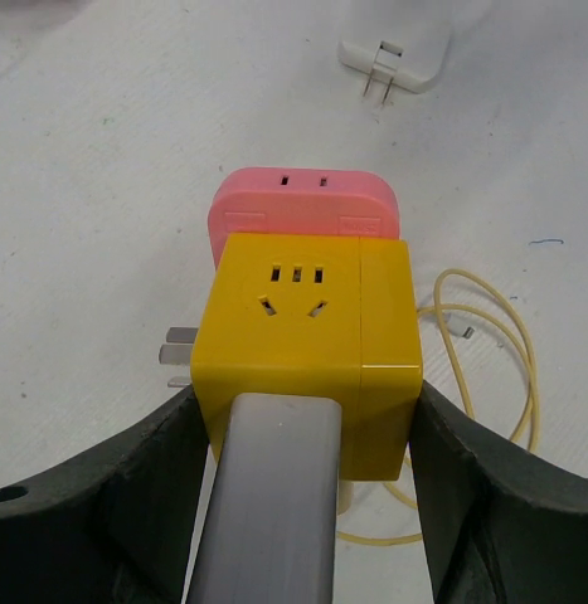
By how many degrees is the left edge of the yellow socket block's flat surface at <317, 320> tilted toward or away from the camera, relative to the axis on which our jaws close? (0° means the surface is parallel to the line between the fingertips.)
0 degrees

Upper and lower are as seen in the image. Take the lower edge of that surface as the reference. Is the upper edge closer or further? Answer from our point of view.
further

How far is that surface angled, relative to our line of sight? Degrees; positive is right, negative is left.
-1

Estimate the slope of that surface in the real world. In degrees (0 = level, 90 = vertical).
37 degrees

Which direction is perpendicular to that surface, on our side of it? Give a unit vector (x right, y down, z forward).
x=-0.04, y=-0.71, z=-0.71

